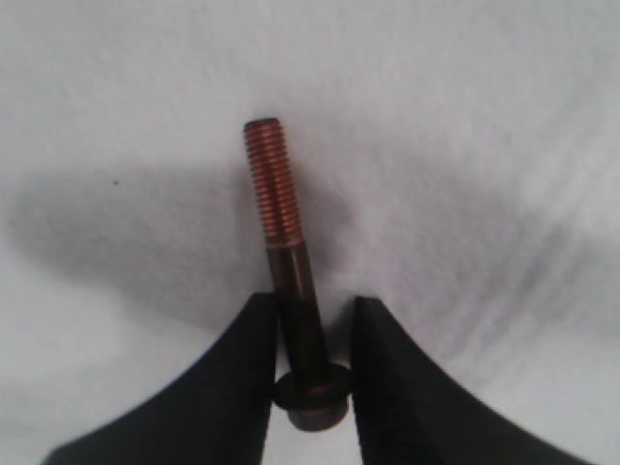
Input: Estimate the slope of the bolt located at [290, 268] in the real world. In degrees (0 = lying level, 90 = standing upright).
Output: 4 degrees
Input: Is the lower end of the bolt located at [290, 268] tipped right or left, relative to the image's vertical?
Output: right
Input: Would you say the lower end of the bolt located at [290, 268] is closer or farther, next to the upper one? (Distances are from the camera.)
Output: farther
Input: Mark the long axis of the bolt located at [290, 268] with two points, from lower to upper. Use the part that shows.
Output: [320, 430] and [261, 119]
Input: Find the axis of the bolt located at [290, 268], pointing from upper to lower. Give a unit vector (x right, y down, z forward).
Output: [0.17, 0.96, 0.20]
